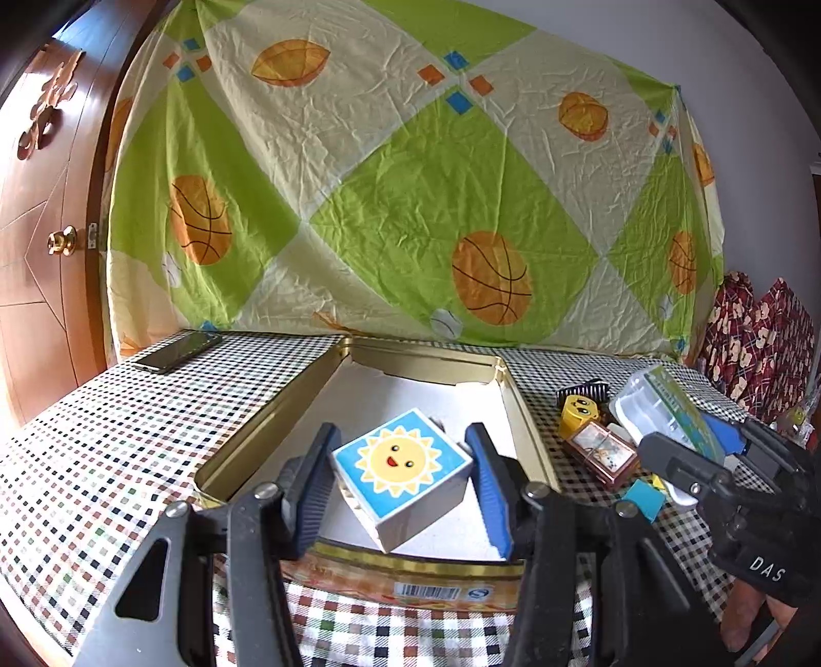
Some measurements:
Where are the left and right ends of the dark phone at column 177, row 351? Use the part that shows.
column 136, row 371 and column 219, row 332
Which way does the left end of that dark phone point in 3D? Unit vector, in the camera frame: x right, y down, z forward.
(-0.18, 0.27, -0.95)
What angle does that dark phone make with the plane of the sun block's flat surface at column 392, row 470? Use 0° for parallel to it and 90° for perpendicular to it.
19 degrees
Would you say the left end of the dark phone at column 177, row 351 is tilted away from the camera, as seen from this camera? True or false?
False
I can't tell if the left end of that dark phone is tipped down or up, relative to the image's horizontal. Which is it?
Down
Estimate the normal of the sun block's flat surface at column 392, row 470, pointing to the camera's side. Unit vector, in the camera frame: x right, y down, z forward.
(-0.01, -0.82, -0.58)
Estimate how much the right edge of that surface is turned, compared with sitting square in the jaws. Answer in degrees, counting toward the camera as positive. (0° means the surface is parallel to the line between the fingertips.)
2
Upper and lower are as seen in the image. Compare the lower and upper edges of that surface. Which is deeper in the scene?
Upper
